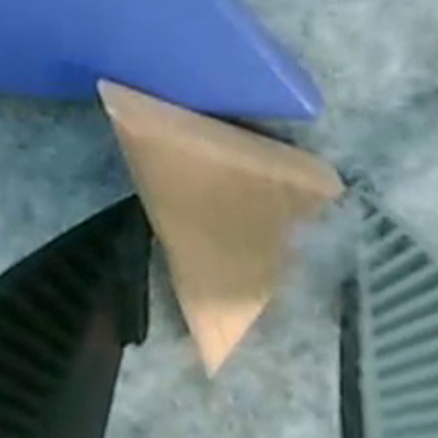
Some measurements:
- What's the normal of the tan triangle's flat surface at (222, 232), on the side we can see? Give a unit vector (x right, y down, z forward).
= (0.14, 0.56, -0.82)
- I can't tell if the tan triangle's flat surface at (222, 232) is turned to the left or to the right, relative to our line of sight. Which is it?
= right
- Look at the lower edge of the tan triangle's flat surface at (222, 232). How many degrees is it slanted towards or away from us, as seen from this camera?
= away by 35 deg
